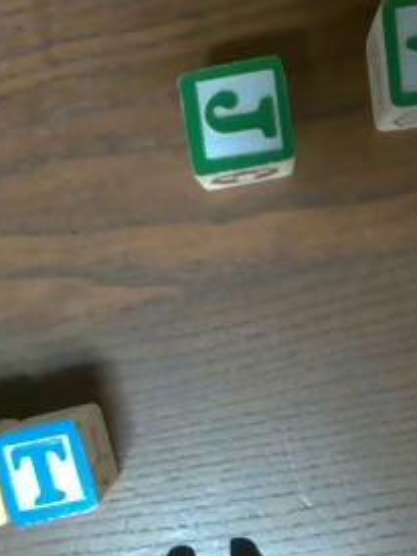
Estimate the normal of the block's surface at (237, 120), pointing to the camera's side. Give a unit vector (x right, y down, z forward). (-0.09, -0.01, -1.00)
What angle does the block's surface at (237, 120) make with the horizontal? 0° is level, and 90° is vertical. 0°
